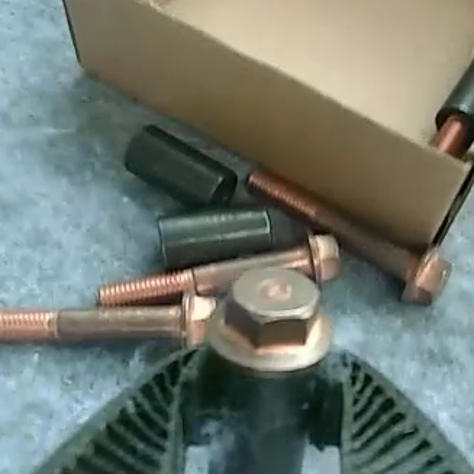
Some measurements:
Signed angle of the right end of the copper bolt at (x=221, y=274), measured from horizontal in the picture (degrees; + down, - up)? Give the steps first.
Ends: right (x=338, y=249); left (x=97, y=301)
Result: -12
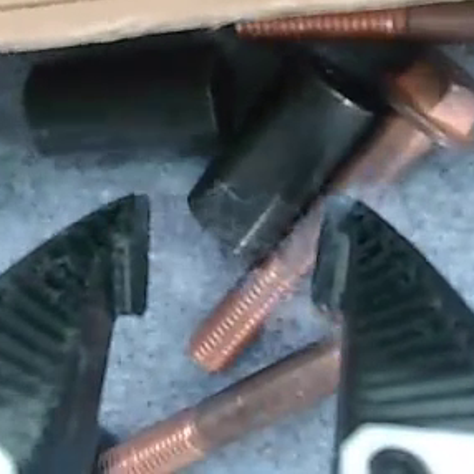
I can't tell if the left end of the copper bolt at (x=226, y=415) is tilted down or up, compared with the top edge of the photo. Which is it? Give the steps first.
Ends: left (x=98, y=470); right (x=349, y=362)
Result: Down
